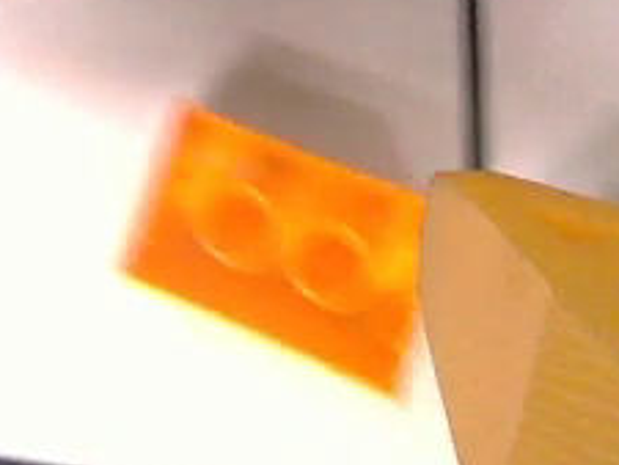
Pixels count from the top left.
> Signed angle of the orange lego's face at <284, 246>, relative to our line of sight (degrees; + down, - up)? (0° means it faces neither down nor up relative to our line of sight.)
-1
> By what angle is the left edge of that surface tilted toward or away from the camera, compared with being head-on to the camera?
toward by 1 deg
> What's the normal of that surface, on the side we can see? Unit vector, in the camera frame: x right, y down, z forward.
x=0.03, y=-0.02, z=-1.00
